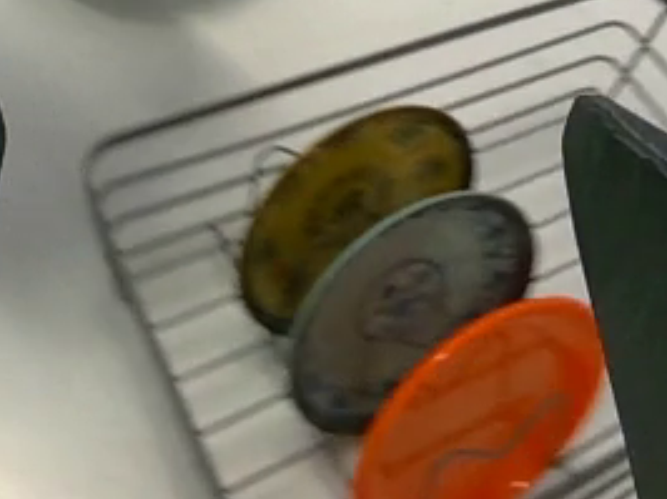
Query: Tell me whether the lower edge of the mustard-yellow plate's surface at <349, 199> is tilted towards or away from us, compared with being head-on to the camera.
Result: away
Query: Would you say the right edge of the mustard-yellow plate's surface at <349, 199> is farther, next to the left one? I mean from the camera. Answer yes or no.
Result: yes
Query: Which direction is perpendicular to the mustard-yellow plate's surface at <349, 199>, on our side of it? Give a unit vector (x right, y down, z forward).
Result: [0.48, 0.47, -0.74]
